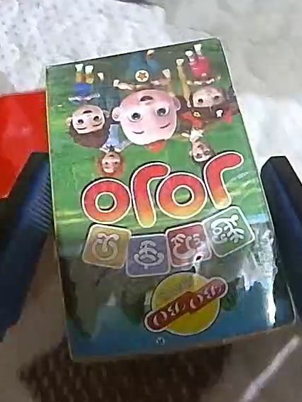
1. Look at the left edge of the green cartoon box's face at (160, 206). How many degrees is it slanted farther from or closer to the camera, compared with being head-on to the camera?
Farther by 5 degrees
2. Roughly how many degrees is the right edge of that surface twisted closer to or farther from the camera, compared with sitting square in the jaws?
Closer by 5 degrees
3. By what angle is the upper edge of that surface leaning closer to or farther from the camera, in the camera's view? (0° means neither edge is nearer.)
Farther by 17 degrees
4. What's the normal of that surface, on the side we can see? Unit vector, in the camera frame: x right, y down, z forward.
x=-0.10, y=-0.30, z=-0.95
